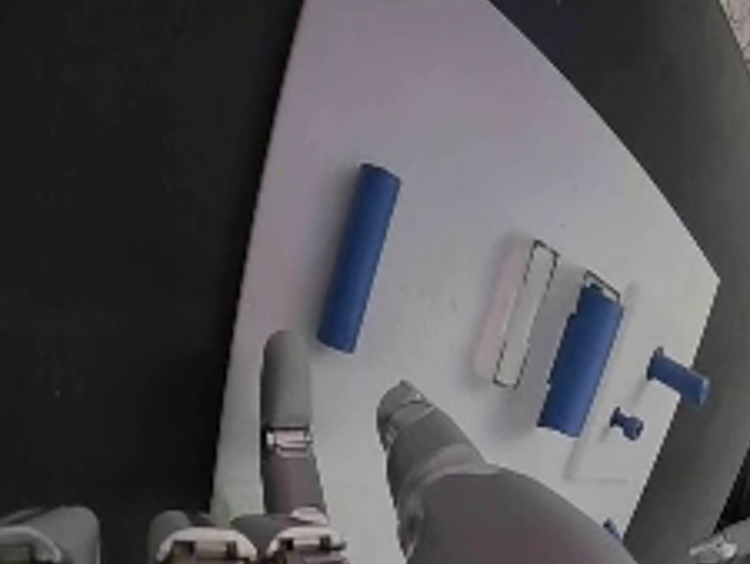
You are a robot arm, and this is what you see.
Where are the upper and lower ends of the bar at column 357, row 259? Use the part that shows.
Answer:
column 382, row 167 and column 334, row 349
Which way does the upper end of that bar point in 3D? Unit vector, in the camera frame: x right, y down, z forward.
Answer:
[0.31, -0.95, -0.05]
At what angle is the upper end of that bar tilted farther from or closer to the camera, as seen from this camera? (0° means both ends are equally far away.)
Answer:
1° closer to the camera
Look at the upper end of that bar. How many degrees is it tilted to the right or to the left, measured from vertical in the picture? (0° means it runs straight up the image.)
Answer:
15° to the right
